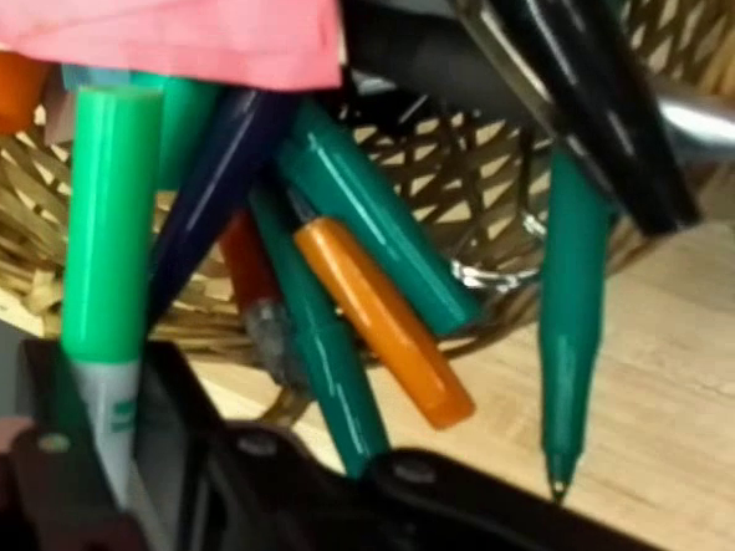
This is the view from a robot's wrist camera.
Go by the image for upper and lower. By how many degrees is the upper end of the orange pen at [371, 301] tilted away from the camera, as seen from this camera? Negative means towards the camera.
-6
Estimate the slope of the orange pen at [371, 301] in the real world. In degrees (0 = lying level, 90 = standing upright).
17°
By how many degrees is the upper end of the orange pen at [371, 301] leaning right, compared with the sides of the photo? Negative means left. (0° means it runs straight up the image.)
-38
